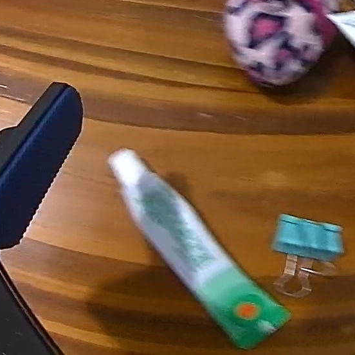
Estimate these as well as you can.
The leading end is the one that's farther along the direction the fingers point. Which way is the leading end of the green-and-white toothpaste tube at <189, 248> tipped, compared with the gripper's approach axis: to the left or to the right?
Left

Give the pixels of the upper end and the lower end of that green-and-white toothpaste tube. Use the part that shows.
<116, 151> and <272, 334>

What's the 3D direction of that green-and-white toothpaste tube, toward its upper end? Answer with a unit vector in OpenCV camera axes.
(-0.59, -0.80, 0.09)

